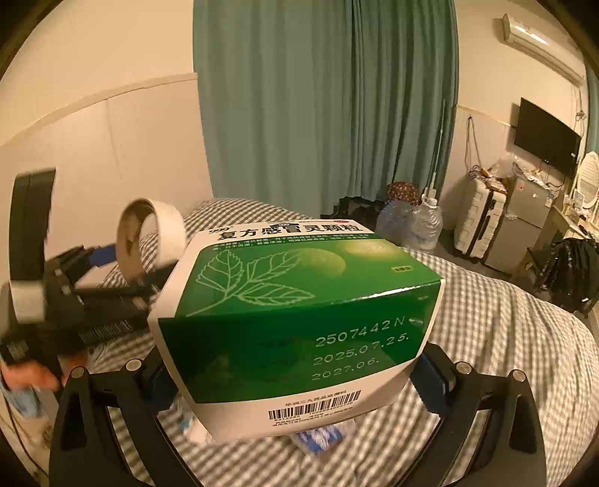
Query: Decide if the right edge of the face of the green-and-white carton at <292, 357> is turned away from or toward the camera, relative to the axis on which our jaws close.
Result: Away from the camera.
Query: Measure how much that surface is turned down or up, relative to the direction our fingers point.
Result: 6 degrees down.
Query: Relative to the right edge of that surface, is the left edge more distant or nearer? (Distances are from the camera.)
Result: Nearer.
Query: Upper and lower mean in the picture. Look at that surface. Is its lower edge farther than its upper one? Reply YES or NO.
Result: YES
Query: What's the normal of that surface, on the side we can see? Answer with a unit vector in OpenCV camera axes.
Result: x=0.22, y=0.31, z=-0.92
